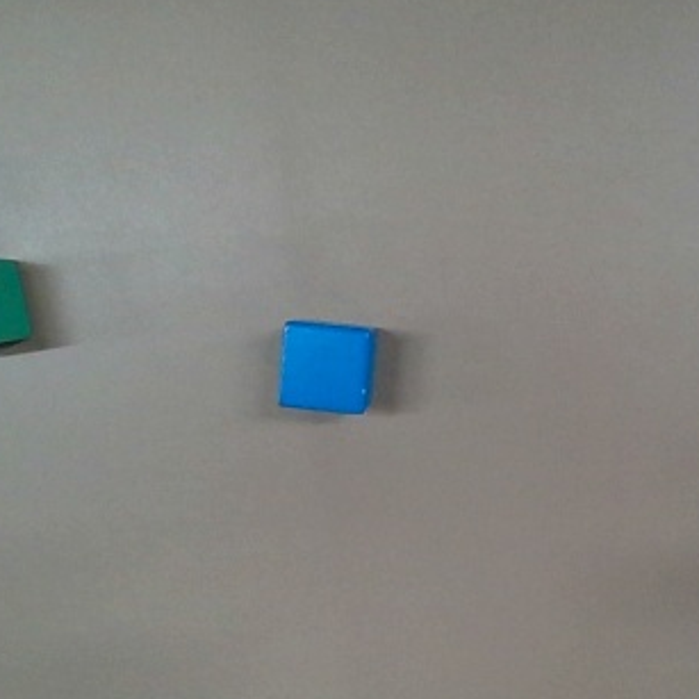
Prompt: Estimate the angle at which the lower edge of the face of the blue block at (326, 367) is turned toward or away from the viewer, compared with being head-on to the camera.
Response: away by 4°

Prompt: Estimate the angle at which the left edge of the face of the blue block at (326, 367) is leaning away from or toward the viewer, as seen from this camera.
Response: away by 8°

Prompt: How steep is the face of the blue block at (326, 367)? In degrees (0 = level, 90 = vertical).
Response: 2°

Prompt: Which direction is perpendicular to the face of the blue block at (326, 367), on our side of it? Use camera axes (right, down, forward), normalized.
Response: [-0.11, 0.05, -0.99]

